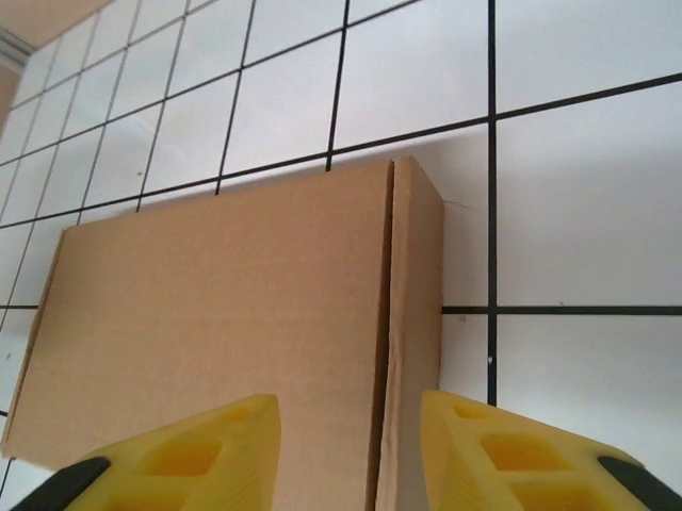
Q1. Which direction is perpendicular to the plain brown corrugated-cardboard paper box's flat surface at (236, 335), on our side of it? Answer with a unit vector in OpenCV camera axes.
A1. x=-0.51, y=-0.28, z=-0.82

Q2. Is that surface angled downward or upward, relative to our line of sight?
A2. Up.

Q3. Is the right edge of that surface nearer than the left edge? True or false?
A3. True.

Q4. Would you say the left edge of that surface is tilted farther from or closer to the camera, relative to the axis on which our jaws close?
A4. Farther.

